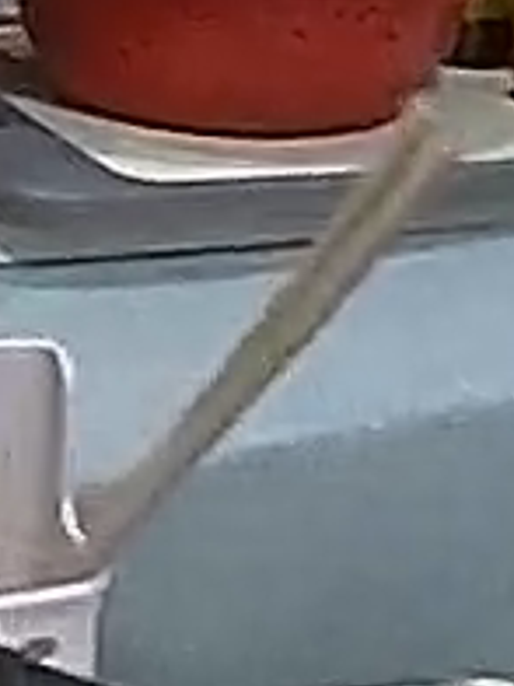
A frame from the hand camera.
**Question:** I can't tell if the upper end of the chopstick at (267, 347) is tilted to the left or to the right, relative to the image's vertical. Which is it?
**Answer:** right

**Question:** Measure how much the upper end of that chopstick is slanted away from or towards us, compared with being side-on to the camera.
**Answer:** 24 degrees towards

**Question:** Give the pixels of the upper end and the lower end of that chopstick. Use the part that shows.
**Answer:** (448, 121) and (80, 567)

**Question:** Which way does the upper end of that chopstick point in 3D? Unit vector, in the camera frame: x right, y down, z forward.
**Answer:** (0.58, -0.71, -0.40)

